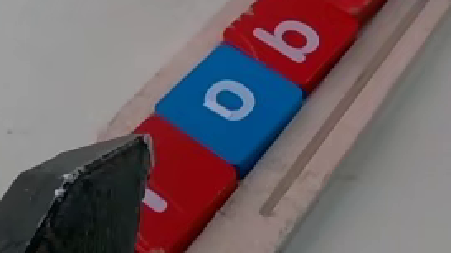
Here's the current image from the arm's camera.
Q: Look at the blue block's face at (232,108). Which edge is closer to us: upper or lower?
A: lower
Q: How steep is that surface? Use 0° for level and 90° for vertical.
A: 1°
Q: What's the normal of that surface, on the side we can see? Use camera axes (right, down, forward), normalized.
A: x=-0.07, y=-0.53, z=-0.85
